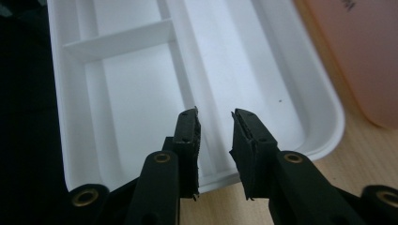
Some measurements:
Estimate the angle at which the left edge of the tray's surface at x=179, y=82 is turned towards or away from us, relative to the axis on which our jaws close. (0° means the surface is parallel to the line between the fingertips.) 3 degrees away
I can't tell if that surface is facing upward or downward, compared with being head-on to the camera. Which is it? up
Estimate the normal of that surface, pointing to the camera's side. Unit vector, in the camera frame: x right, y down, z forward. (-0.04, -0.24, -0.97)
